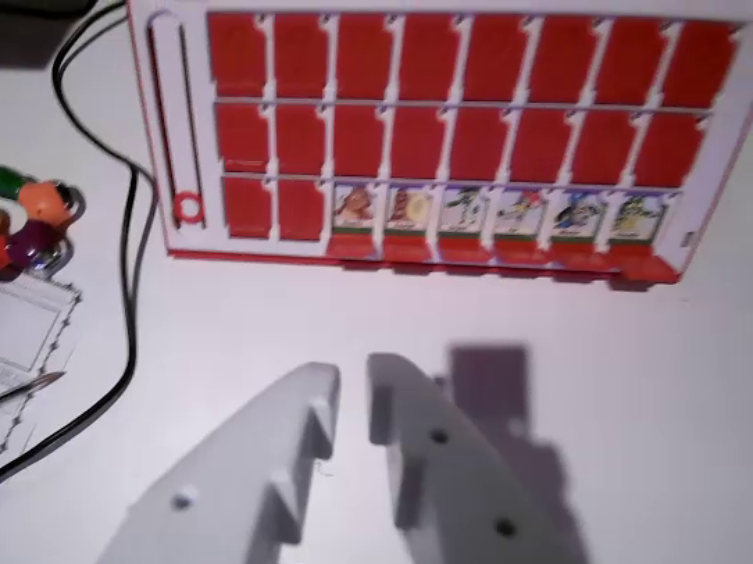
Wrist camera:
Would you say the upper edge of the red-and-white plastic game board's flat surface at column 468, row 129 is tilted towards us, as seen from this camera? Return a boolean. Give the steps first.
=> Normal (right, down, forward): [0.03, 0.50, -0.87]
Result: true
